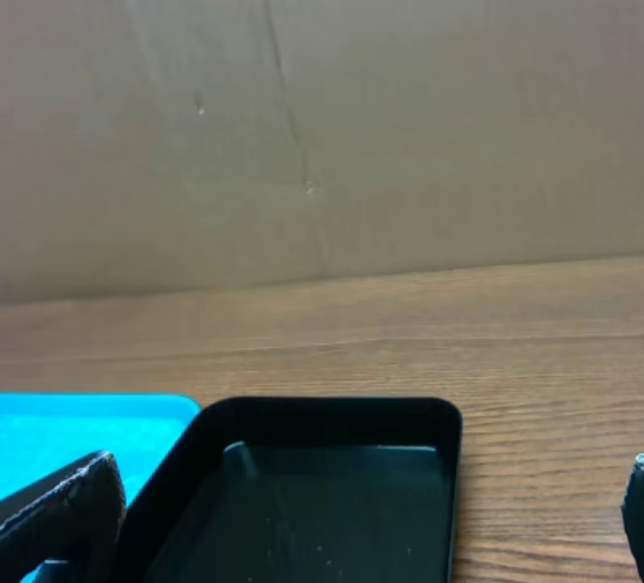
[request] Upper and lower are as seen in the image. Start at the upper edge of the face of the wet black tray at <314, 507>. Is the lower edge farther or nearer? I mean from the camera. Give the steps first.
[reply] Normal (right, down, forward): (-0.19, -0.89, -0.41)
Result: nearer
